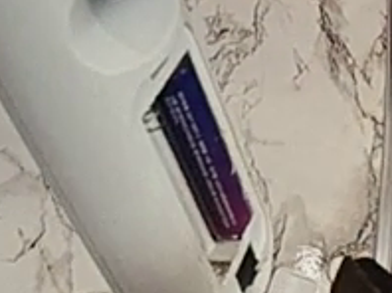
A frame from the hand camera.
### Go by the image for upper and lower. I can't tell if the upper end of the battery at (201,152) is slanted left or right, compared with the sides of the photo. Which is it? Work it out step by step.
Ends: upper (167,64); lower (235,241)
Result: Left.

